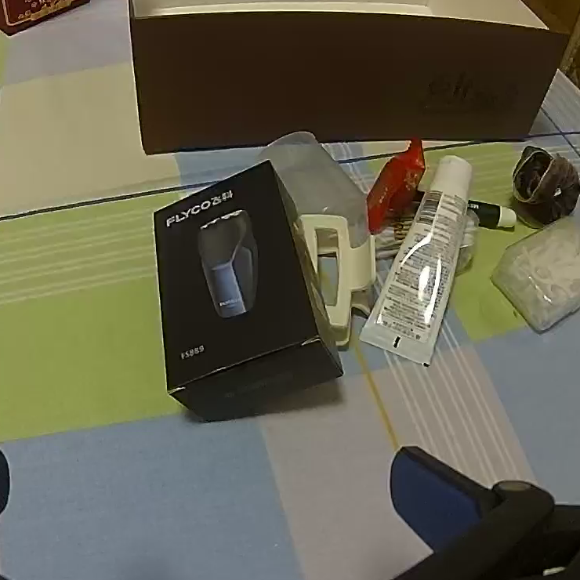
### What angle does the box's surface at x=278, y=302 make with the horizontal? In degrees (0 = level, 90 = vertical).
27°

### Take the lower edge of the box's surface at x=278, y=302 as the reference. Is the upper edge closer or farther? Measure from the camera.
farther

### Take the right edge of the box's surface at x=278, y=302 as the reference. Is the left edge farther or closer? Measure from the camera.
farther

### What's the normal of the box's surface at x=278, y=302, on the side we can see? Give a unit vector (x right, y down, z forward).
x=-0.34, y=-0.50, z=-0.80

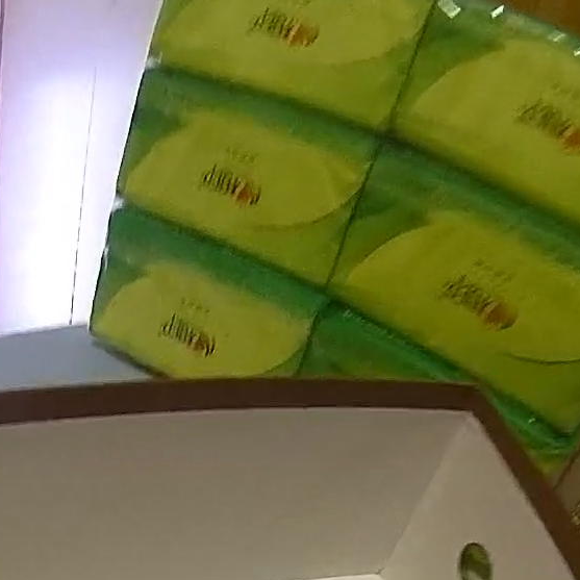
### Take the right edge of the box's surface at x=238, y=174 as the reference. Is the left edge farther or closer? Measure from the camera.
farther

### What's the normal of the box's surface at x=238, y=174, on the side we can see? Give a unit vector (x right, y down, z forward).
x=-0.43, y=0.12, z=-0.89

